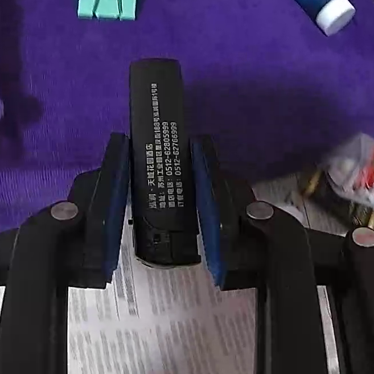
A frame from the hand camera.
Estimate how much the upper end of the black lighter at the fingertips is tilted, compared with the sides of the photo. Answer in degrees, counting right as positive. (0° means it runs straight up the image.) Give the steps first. Ends: upper (153, 58); lower (169, 267)
Result: -4
